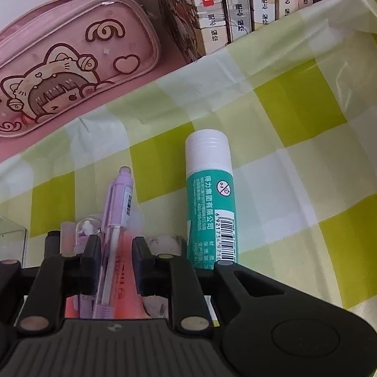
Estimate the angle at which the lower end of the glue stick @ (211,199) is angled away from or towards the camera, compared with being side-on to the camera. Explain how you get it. Ends: lower (212,269); upper (205,129)
Axis, upper to lower (right, down, forward): (0.02, 0.90, -0.44)
Result: 25 deg towards the camera
